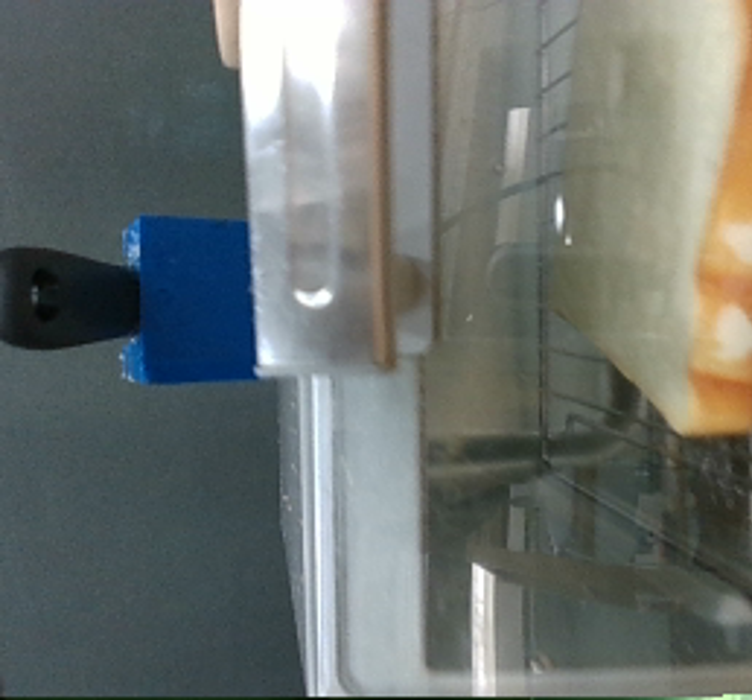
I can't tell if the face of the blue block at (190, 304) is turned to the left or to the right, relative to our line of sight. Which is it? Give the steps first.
Normal (right, down, forward): (0.36, 0.02, -0.93)
Result: To the right.
